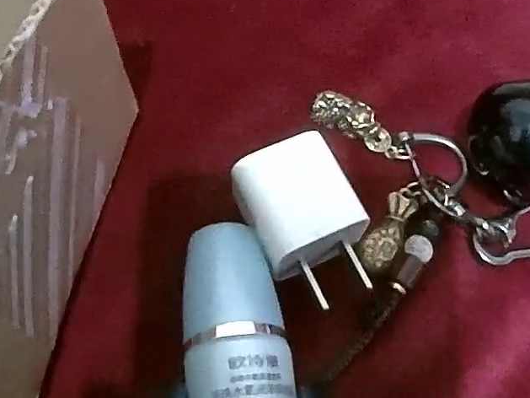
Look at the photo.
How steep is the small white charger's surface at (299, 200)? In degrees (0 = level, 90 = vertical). 5 degrees
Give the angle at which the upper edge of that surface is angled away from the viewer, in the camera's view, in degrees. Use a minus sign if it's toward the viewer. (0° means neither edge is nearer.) 20
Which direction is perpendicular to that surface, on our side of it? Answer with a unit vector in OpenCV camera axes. [-0.04, -0.35, -0.94]
